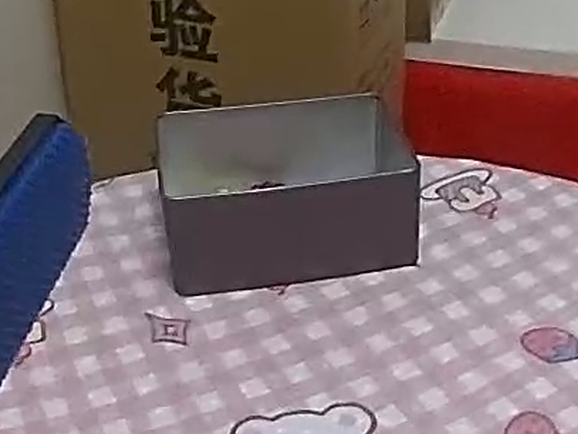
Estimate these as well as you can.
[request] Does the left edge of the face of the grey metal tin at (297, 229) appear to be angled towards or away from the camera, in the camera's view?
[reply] Towards
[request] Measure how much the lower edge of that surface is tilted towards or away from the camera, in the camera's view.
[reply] Away by 36 degrees
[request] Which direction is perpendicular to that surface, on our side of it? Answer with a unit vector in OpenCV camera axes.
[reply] x=0.19, y=0.56, z=-0.81
